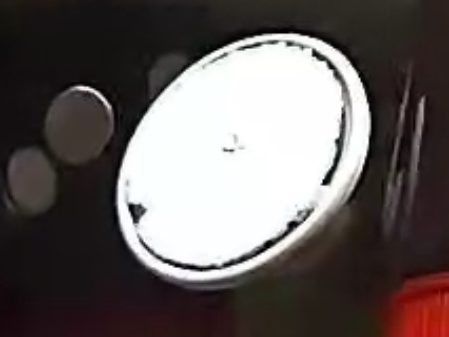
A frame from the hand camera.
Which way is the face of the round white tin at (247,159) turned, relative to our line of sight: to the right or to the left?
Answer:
Left
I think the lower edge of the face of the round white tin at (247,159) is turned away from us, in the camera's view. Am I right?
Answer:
No
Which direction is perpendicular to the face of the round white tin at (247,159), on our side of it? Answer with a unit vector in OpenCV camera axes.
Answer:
x=-0.47, y=-0.56, z=-0.68
